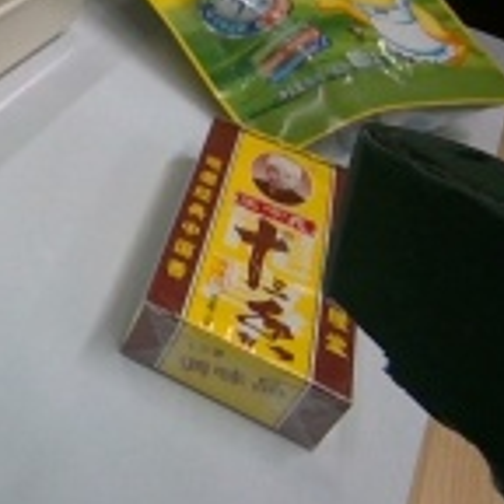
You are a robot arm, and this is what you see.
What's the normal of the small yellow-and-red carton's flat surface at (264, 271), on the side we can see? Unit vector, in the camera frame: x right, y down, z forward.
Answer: [0.42, -0.69, -0.59]
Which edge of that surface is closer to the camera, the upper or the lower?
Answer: lower
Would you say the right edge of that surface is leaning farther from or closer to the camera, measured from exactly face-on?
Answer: farther
